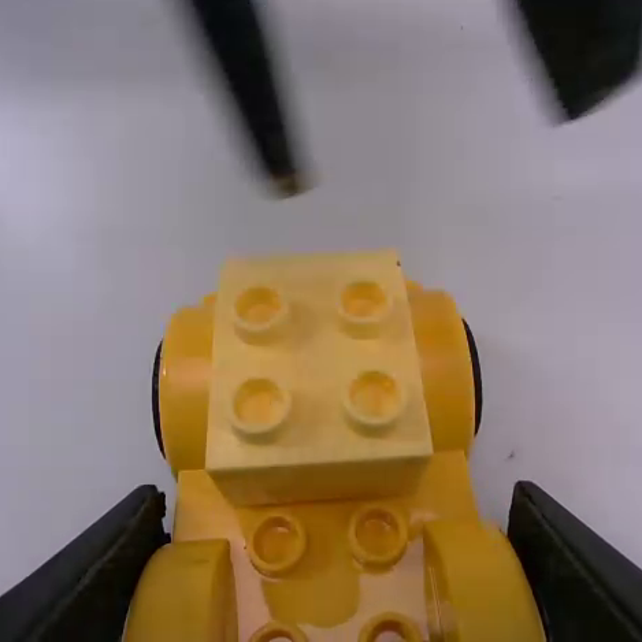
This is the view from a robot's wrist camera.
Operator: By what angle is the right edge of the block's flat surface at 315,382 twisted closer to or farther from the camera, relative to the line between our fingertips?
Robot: 0°
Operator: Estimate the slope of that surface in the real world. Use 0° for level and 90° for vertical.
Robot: 9°
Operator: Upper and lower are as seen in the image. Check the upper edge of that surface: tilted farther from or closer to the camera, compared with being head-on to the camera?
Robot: farther
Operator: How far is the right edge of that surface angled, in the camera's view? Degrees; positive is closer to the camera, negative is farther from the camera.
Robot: 3
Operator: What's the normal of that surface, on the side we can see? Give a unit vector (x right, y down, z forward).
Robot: [-0.04, -0.45, -0.89]
